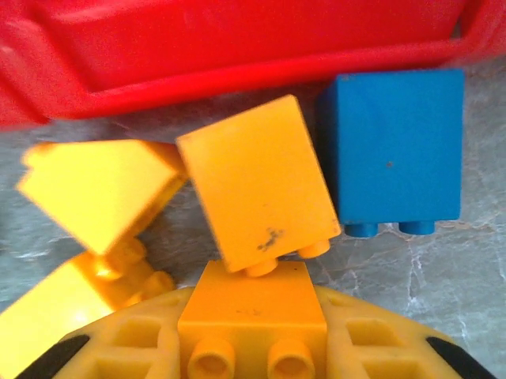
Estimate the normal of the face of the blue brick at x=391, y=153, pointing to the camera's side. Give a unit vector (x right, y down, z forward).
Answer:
(-0.04, 0.10, -0.99)
